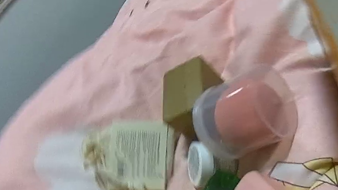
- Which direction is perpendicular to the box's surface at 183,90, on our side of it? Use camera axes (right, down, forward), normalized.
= x=-0.61, y=-0.47, z=-0.63
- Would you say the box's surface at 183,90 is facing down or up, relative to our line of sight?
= up
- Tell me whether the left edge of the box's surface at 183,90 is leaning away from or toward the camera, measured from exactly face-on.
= away from the camera
